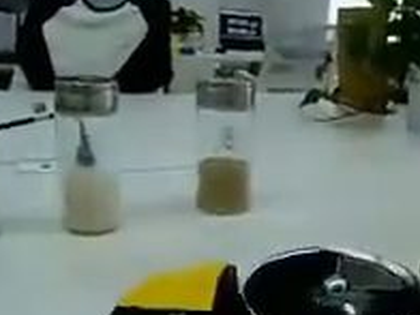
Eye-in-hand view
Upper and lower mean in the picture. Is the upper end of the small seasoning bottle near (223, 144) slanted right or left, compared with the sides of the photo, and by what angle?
2° right.
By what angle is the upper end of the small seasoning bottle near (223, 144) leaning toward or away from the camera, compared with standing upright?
1° away from the camera.
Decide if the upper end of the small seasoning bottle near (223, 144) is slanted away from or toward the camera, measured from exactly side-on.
Toward the camera.
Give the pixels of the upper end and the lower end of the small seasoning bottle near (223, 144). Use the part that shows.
(227, 74) and (221, 213)
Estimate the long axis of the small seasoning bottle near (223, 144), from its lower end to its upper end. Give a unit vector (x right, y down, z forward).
x=0.04, y=-0.97, z=-0.25
